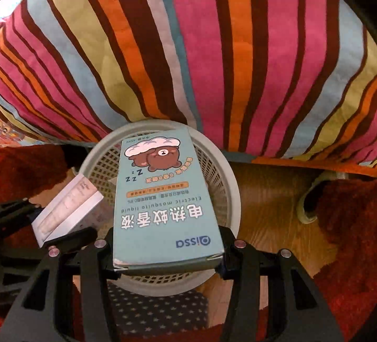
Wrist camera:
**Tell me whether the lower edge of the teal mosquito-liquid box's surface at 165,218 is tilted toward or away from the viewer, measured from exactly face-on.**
toward

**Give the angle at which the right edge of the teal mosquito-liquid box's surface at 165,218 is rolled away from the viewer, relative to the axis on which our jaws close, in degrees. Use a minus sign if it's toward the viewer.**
-6

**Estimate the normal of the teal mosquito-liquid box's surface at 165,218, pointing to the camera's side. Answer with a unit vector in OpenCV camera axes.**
[-0.03, -0.66, -0.75]

